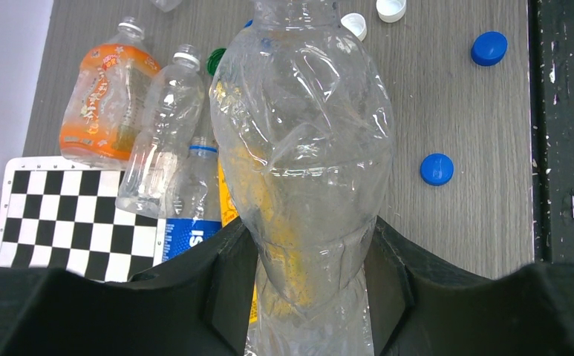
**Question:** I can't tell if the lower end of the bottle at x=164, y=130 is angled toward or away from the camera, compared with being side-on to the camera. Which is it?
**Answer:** toward

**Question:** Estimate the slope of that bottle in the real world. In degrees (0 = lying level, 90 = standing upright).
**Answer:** 6°

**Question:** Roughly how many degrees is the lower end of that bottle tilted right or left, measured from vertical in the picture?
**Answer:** 20° left

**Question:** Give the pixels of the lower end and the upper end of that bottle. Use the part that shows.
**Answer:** x=134, y=213 and x=194, y=47

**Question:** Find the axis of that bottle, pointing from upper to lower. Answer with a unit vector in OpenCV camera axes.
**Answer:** (-0.26, 0.95, -0.17)

